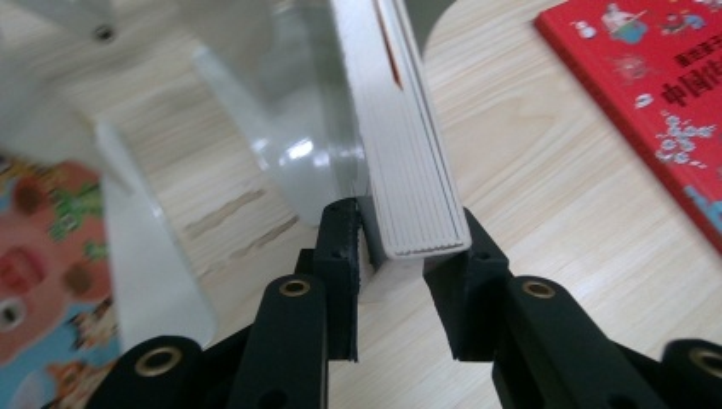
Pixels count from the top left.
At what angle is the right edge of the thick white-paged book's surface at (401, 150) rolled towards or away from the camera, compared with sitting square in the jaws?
2 degrees away from the camera
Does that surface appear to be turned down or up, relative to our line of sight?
up
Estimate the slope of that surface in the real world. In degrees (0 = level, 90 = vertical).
4 degrees
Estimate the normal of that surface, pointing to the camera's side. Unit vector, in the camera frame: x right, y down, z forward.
x=0.03, y=-0.36, z=-0.93
